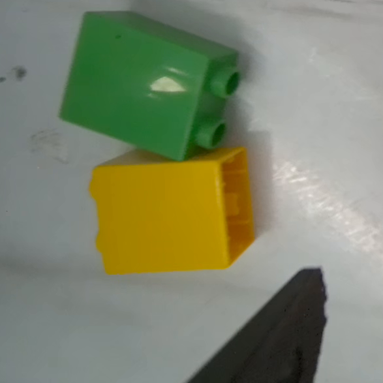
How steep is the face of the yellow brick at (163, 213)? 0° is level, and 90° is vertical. 1 degree
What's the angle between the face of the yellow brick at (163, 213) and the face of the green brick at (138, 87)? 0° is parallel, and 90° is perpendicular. 1 degree
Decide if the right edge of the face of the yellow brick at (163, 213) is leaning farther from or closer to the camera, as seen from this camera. closer to the camera
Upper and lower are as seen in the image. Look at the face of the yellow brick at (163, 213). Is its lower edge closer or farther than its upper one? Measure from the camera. farther
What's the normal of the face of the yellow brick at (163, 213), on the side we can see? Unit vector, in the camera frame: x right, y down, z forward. (-0.52, 0.33, -0.79)
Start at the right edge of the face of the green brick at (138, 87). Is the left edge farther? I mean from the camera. yes
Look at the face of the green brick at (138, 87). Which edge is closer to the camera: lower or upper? the upper edge
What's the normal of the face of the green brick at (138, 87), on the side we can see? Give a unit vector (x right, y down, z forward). (-0.53, 0.32, -0.78)
